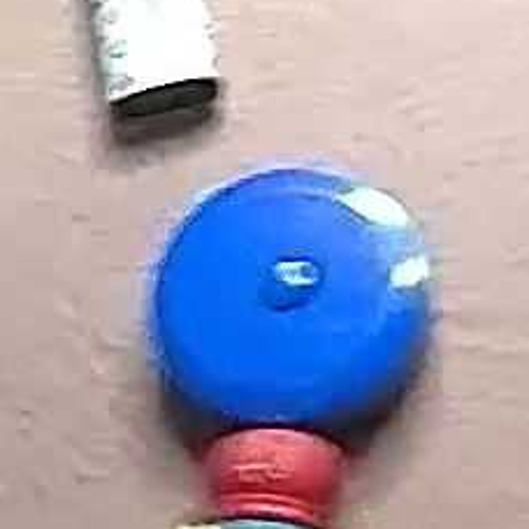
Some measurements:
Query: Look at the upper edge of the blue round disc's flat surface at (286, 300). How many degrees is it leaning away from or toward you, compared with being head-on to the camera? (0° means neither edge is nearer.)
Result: 27° away
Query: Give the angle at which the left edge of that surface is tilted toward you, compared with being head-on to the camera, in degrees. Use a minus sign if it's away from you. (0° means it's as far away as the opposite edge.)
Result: -11
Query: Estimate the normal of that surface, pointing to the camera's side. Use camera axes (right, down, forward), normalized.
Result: x=-0.19, y=-0.46, z=-0.87
